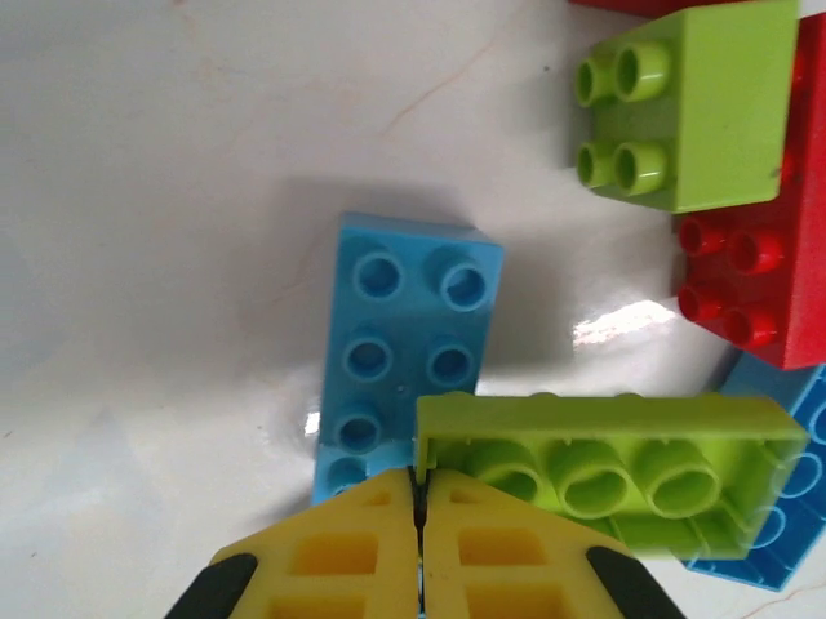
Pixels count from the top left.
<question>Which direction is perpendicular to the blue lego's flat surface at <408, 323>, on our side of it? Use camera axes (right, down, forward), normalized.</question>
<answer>[0.12, 0.25, -0.96]</answer>
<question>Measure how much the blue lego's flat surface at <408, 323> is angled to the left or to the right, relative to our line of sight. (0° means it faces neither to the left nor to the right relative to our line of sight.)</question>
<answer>to the right by 7 degrees</answer>
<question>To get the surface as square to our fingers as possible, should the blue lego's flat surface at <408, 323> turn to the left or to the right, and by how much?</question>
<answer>turn it to the left by 8 degrees</answer>
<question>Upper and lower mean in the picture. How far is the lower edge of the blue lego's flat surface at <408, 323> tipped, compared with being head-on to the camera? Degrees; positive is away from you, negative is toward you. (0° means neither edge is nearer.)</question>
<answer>16</answer>
